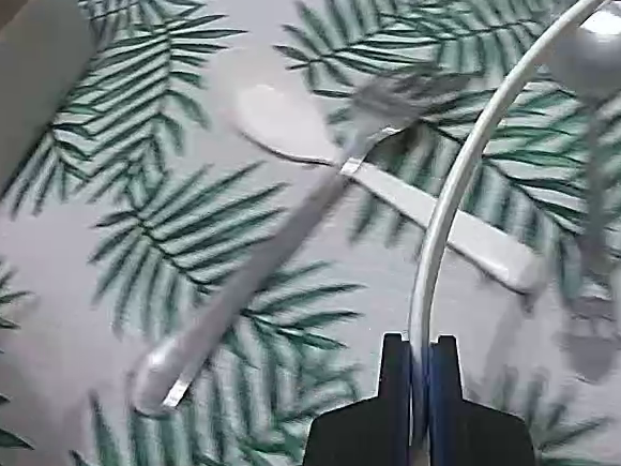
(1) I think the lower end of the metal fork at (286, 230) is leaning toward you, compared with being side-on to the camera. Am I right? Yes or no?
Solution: Yes
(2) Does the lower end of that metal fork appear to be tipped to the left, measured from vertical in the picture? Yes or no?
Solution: Yes
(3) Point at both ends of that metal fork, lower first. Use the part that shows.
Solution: (142, 414) and (437, 50)
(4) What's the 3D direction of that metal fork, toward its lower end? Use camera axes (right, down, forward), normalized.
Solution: [-0.59, 0.73, -0.34]
